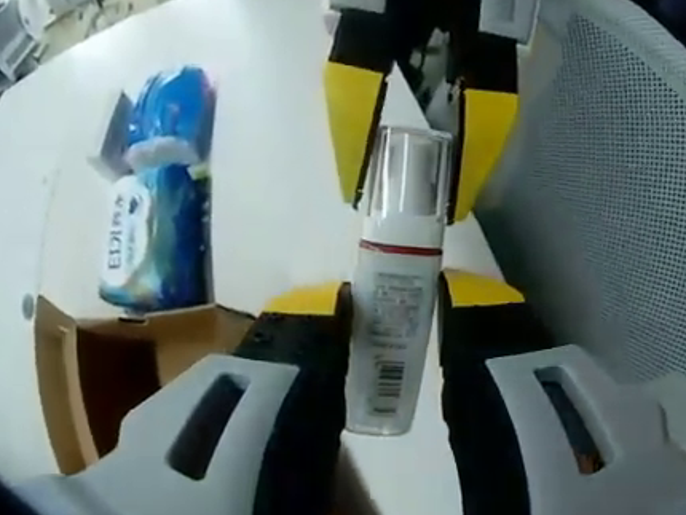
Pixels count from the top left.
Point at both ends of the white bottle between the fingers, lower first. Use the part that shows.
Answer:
373,436 and 415,128
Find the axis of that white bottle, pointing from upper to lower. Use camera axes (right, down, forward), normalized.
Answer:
[-0.12, 0.98, 0.17]
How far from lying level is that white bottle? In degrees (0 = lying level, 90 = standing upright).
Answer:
26 deg
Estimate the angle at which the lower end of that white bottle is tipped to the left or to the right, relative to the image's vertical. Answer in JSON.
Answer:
{"direction": "left", "degrees": 8}
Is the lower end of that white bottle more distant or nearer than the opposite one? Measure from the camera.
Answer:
more distant
